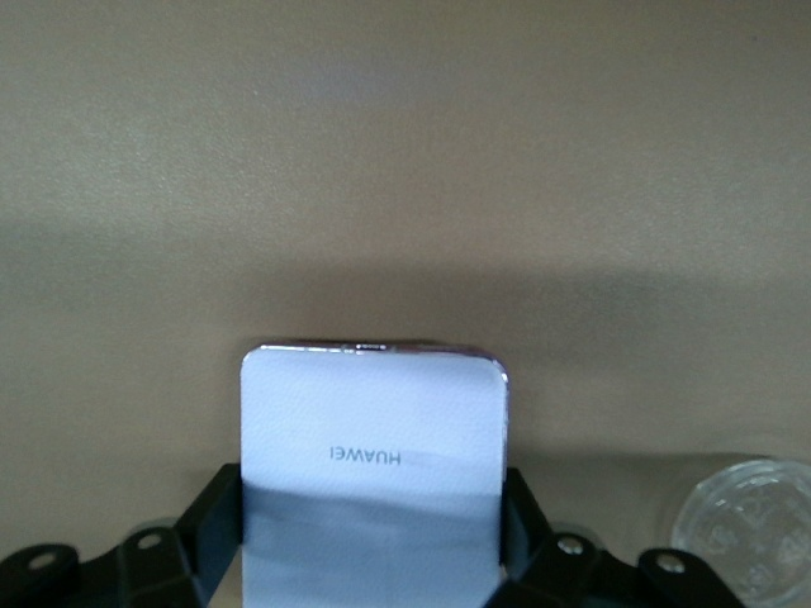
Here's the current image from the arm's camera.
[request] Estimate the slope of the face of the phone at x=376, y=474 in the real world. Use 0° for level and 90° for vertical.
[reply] 10°
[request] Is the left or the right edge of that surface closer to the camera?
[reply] right
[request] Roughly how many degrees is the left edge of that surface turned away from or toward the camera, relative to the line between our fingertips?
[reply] 6° away
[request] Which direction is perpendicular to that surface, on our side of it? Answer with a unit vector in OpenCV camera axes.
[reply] [-0.11, 0.03, -0.99]
